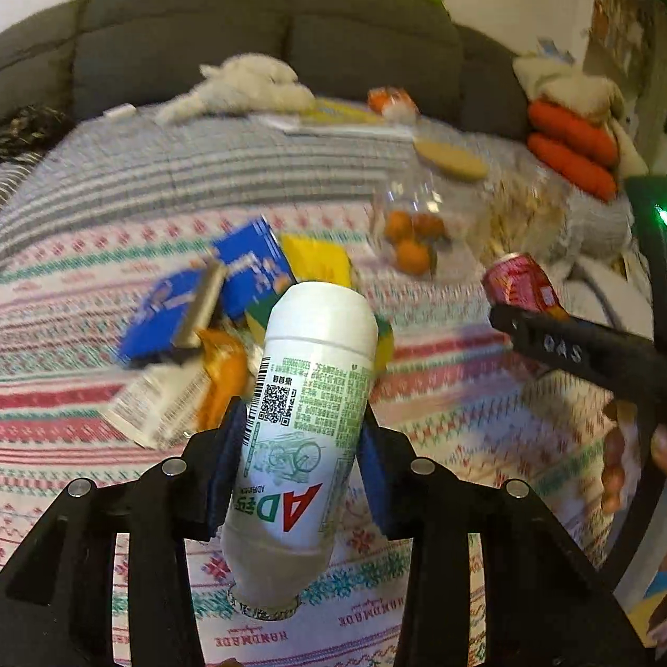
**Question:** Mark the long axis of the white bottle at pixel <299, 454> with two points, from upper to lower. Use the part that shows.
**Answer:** <338, 285> and <256, 618>

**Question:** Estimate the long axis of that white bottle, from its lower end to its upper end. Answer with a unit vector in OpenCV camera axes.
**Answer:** [0.20, -0.95, 0.22]

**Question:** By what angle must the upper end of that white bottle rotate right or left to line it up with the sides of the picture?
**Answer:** turn it 14 deg left

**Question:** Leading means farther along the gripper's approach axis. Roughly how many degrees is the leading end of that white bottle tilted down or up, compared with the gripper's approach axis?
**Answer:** 62 deg up

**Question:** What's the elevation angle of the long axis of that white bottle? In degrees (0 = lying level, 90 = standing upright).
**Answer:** 27 deg

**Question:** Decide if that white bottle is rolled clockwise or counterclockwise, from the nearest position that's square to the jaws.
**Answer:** clockwise

